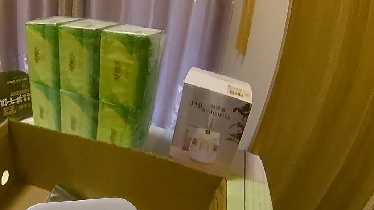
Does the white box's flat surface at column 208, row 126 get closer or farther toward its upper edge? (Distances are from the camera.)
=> Closer
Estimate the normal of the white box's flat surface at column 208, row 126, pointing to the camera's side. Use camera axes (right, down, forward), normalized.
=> [-0.16, 0.34, -0.93]
